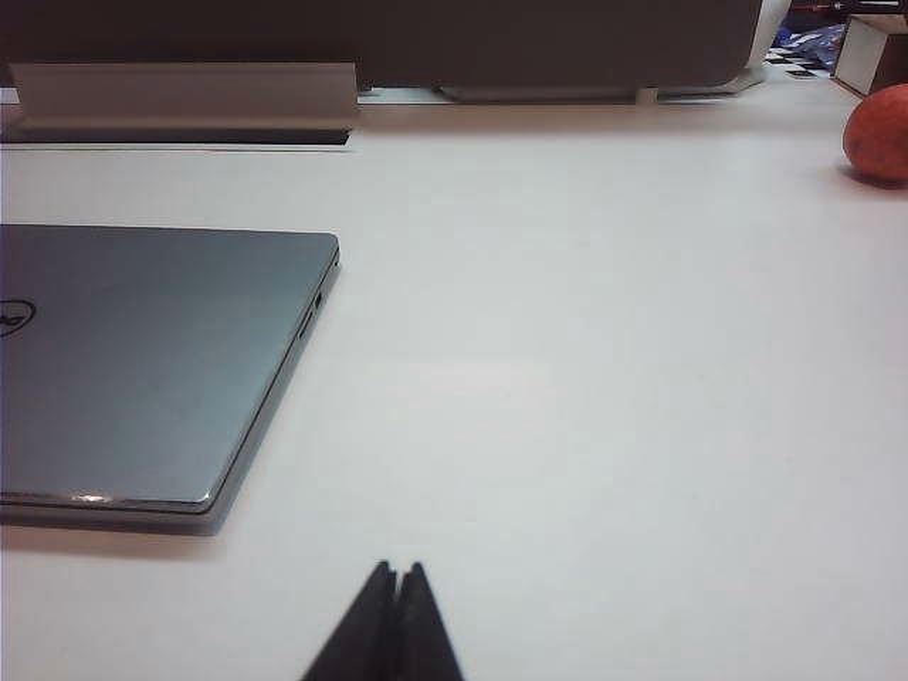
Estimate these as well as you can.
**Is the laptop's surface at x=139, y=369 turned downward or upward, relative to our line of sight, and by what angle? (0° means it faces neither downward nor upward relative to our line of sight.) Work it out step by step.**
Normal (right, down, forward): [-0.01, -0.81, -0.59]
Result: 54 degrees up

